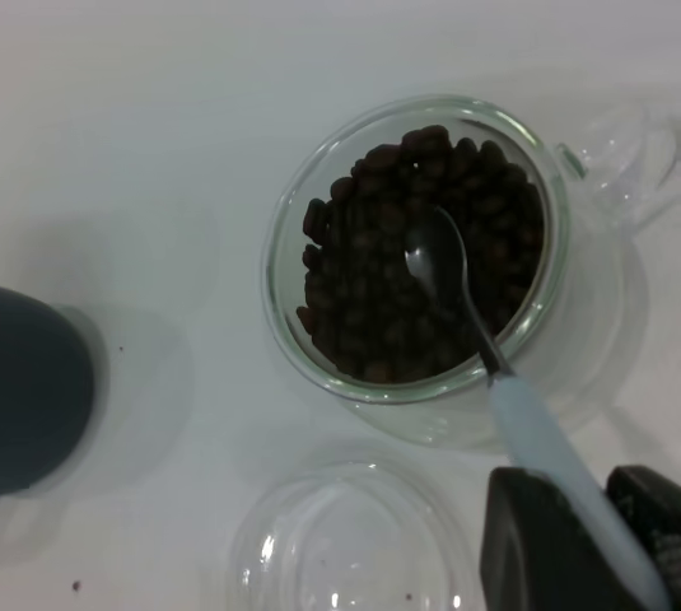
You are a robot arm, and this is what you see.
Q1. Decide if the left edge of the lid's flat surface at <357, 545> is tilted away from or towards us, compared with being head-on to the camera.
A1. away

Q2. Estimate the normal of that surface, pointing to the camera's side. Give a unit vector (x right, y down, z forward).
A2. [-0.44, -0.27, -0.86]

